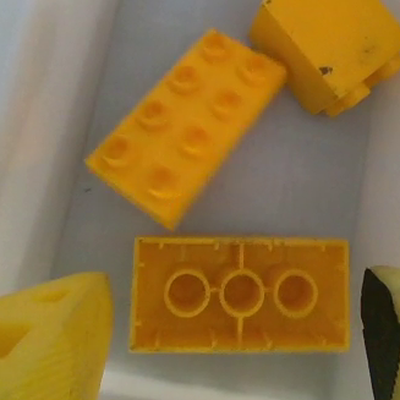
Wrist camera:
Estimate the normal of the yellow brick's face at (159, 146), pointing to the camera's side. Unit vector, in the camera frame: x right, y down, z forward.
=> (0.00, -0.11, -0.99)
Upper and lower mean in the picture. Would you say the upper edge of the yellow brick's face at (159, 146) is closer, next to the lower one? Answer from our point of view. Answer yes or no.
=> No
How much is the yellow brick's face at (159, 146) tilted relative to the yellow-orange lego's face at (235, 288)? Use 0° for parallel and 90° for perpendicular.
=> 8 degrees
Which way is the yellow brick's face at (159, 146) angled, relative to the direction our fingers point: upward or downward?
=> Upward
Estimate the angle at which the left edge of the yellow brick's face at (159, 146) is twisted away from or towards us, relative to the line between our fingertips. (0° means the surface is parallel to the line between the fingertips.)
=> Towards us by 5 degrees
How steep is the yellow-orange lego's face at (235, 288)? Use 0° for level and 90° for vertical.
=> 3 degrees
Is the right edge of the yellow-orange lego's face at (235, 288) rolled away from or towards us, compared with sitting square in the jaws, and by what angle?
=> Away from us by 6 degrees
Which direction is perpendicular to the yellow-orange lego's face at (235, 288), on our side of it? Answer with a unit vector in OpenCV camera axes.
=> (0.02, 0.03, -1.00)
